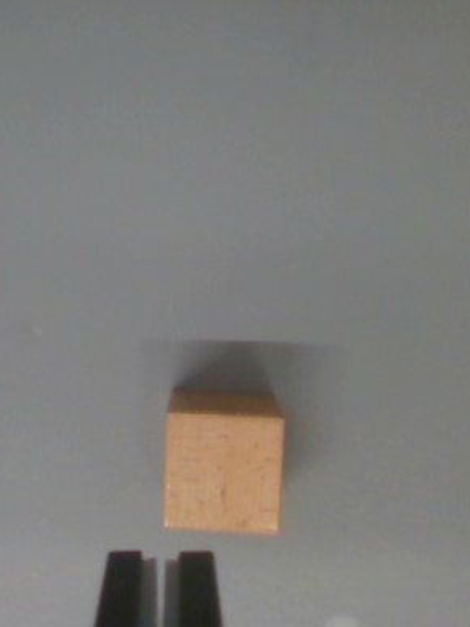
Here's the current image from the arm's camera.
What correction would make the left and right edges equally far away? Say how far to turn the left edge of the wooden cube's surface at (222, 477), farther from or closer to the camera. Turn it 2 degrees farther from the camera
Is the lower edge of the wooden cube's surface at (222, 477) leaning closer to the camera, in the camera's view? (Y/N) N
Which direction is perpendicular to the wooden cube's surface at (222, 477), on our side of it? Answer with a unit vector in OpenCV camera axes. [0.04, 0.10, -0.99]
